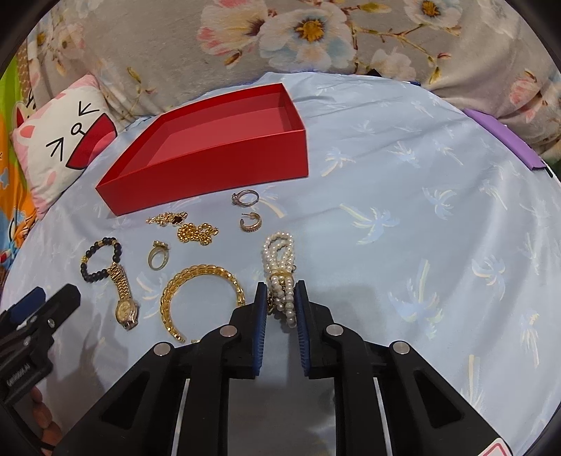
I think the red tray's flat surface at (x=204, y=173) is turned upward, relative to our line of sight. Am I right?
No.
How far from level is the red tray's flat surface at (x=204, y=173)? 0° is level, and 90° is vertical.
90 degrees.
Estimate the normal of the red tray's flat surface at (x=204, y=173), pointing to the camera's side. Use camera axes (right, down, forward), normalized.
(0.08, 0.74, -0.67)
